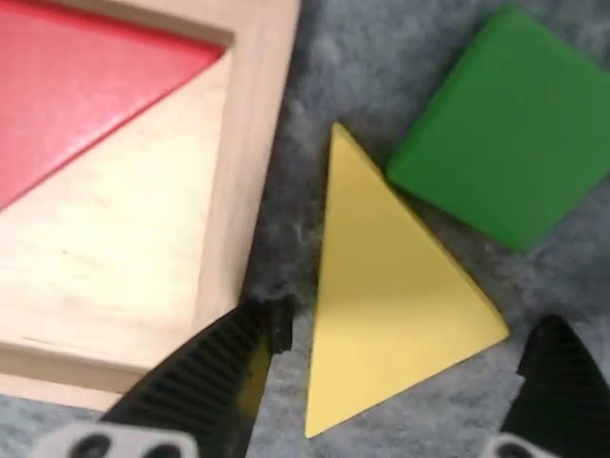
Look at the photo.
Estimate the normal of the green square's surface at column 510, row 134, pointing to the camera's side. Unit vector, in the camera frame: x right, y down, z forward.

(-0.07, 0.52, -0.85)

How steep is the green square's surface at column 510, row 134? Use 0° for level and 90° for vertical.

1°

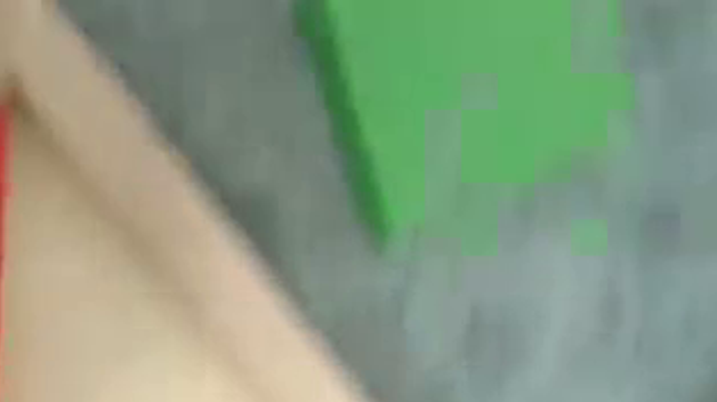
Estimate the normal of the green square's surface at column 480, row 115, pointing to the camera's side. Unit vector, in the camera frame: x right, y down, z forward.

(0.40, 0.15, -0.90)

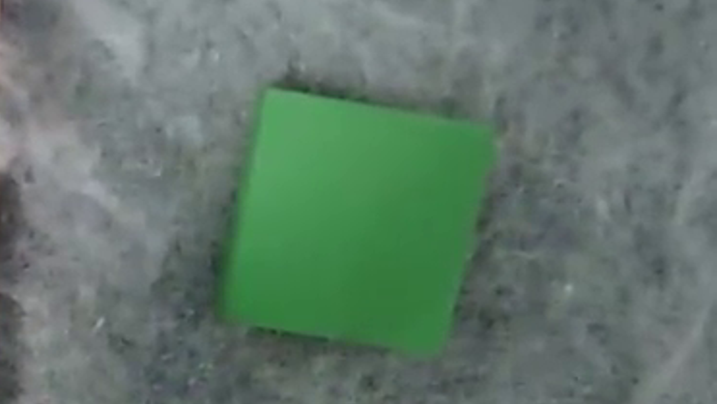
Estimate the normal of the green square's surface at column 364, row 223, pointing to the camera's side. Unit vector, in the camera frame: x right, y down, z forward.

(0.29, 0.05, -0.95)

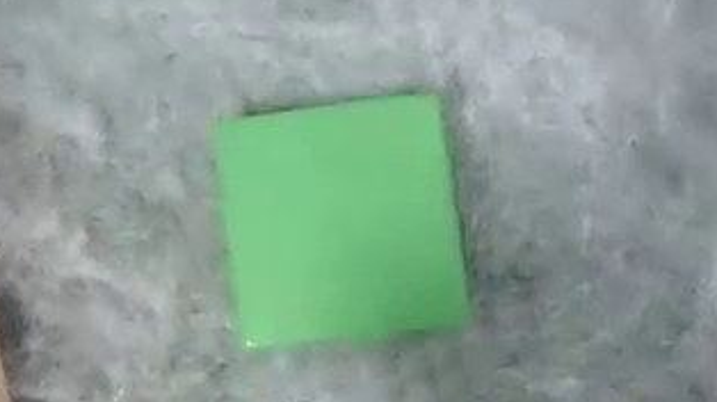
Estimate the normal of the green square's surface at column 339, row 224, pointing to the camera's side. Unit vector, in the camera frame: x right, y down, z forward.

(-0.05, -0.10, -0.99)

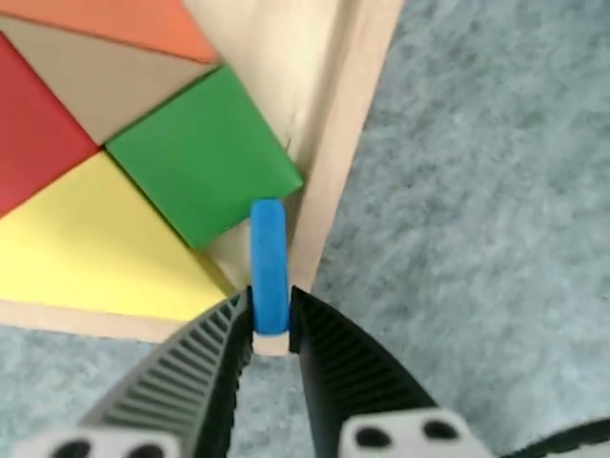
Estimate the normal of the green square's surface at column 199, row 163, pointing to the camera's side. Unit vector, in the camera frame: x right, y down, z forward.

(0.14, 0.56, -0.81)

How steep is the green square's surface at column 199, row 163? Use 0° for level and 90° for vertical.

2°

